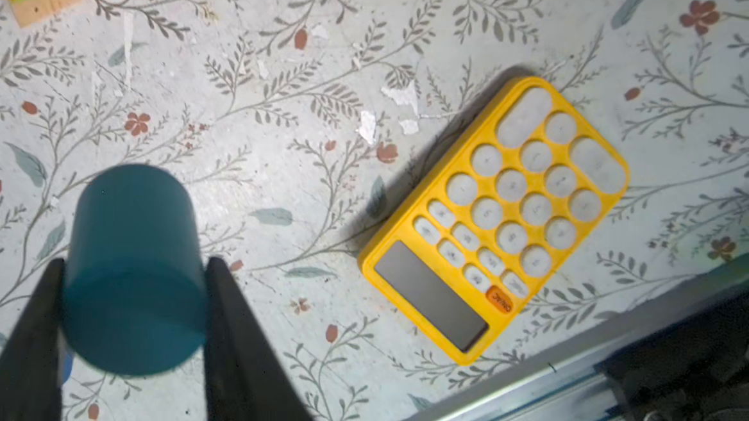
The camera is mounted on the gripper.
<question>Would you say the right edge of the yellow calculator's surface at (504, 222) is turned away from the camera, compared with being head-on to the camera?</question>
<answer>yes</answer>
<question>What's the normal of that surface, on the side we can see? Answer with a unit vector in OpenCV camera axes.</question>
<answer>[0.46, 0.38, -0.80]</answer>
